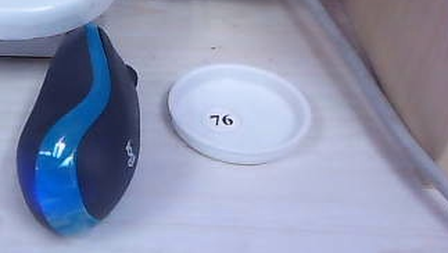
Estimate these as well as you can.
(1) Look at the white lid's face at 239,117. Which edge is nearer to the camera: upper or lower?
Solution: lower
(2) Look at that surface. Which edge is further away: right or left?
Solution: right
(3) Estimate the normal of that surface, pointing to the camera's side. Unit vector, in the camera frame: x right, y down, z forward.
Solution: [0.14, -0.72, -0.68]
